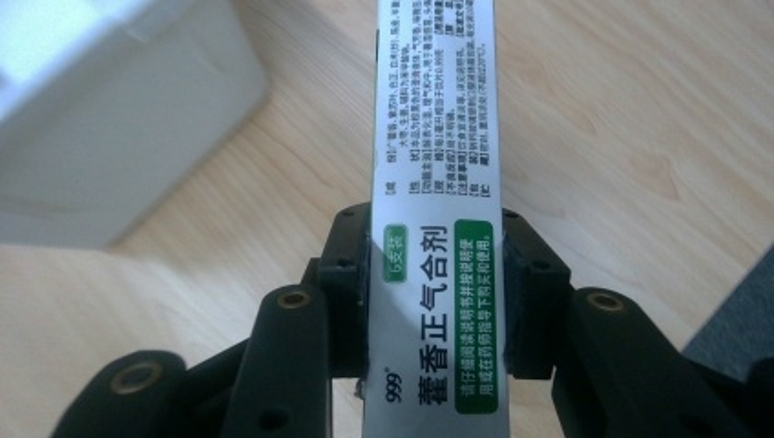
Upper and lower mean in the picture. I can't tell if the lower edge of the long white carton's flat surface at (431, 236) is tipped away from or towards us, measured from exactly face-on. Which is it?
Towards.
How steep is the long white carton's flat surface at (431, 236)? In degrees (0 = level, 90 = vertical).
4°.
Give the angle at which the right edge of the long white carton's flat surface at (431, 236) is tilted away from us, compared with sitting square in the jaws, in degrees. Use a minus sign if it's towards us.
1
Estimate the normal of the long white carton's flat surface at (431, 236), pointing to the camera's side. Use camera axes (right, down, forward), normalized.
x=0.02, y=-0.23, z=-0.97
